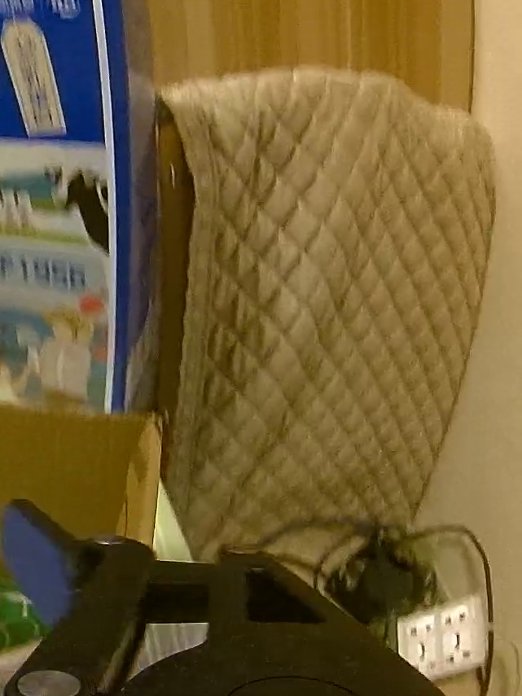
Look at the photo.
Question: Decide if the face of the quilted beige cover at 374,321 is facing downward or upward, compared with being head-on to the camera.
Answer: Downward

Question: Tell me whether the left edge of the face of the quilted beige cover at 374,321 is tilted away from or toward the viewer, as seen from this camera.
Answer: Toward the viewer

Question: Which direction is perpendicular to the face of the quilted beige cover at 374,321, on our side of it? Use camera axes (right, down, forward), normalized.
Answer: x=0.54, y=0.42, z=-0.73

